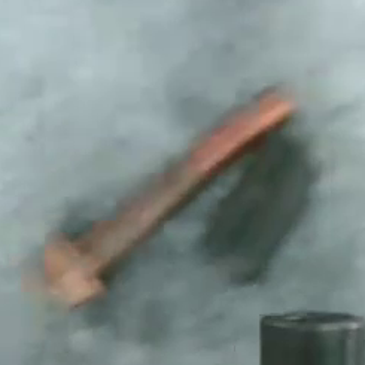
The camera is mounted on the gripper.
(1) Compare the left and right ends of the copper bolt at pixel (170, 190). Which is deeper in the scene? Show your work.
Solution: Ends: right (285, 93); left (50, 291)
Axis, left to right (right, down, forward): [0.74, -0.64, 0.22]
Result: right
